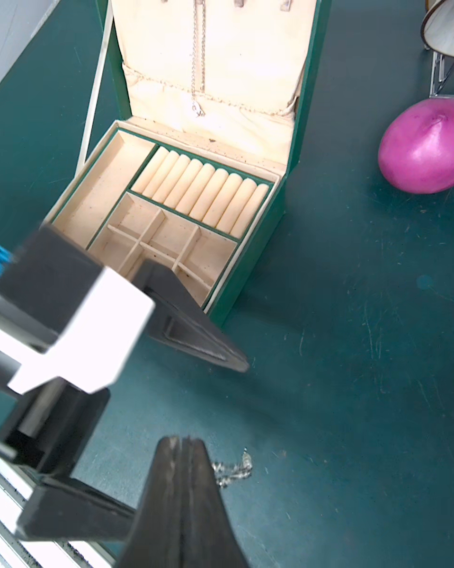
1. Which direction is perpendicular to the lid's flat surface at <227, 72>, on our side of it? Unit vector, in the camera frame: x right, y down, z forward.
[-0.48, 0.66, -0.58]
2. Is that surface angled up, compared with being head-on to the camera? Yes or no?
no
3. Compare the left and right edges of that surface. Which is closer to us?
the right edge
